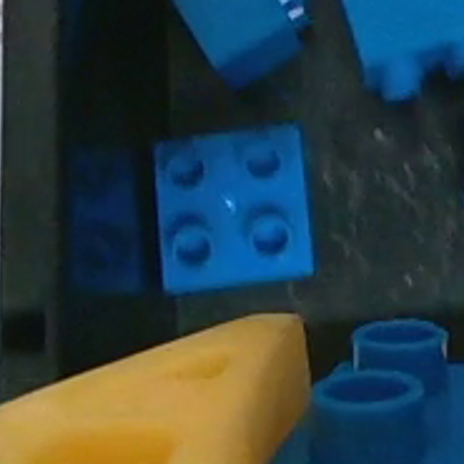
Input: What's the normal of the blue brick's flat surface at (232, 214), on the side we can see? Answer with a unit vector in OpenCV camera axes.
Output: [-0.14, 0.00, -0.99]
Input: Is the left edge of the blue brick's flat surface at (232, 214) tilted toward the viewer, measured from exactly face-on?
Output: No
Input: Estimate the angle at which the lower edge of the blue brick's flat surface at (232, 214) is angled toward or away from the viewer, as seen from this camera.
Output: 1 deg toward
